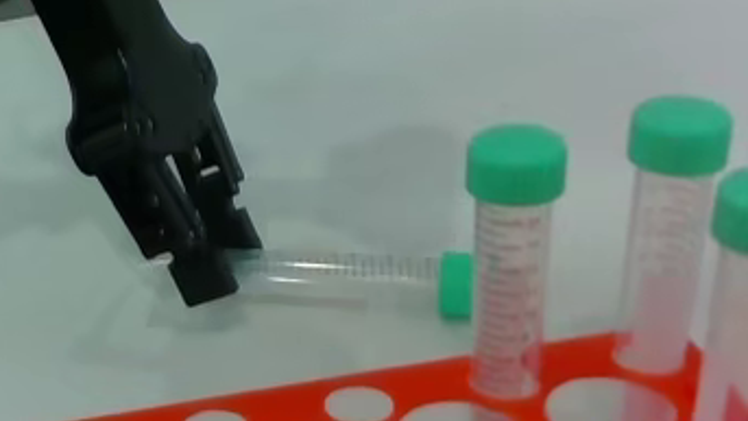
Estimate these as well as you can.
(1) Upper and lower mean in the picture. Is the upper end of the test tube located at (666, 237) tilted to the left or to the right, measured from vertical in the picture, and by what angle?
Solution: right by 8 degrees
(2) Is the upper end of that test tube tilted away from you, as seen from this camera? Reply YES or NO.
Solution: NO
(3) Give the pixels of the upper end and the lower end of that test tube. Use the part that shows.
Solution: (687, 98) and (646, 374)
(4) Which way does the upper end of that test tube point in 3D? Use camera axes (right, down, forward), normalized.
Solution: [-0.01, -0.82, -0.57]
